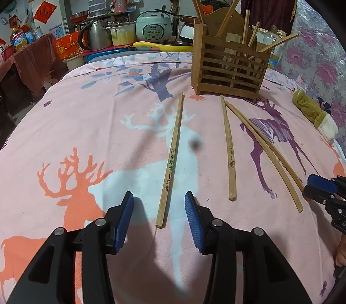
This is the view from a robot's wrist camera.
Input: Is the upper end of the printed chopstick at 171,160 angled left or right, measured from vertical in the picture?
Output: right
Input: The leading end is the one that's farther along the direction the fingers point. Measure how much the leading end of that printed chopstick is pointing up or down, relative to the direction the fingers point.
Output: up by 38°
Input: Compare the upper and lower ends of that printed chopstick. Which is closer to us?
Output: lower
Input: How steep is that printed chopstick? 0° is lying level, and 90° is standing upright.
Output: 0°
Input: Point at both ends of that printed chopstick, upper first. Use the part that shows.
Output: 182,92 and 158,227
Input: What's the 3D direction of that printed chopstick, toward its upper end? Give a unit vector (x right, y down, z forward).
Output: [0.14, -0.76, 0.64]
